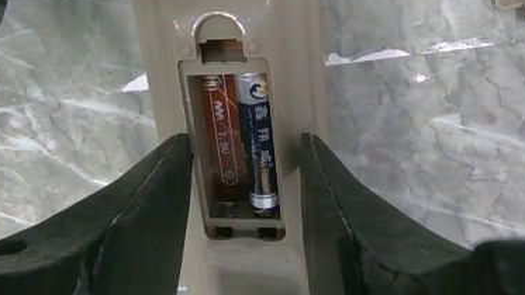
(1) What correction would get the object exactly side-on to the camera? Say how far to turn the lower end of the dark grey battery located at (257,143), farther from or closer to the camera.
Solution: Turn it closer to the camera by 29°
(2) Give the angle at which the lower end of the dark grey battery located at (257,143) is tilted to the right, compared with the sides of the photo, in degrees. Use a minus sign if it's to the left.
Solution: 6
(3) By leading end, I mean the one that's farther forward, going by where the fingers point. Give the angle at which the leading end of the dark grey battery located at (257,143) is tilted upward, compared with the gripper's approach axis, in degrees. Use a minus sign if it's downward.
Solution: 62
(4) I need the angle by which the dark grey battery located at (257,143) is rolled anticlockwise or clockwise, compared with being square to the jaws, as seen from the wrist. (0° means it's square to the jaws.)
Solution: Anticlockwise by 6°
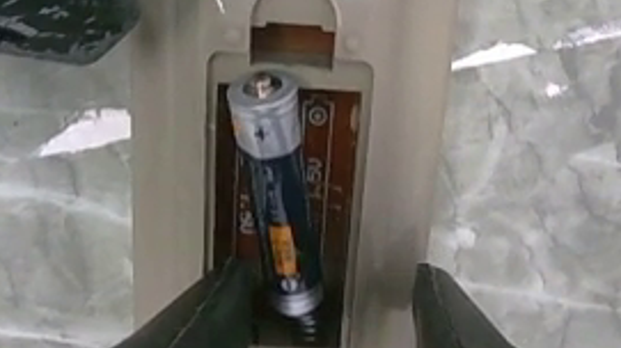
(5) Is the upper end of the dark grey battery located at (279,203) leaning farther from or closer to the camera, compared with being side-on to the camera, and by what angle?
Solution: Closer to the camera by 30°
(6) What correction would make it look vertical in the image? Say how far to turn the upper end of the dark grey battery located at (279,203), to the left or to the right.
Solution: Turn it to the right by 9°
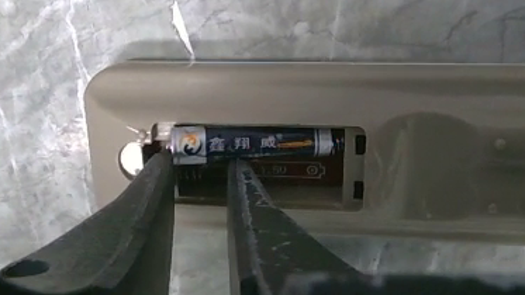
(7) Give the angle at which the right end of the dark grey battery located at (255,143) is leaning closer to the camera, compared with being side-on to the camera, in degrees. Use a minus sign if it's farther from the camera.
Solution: 7
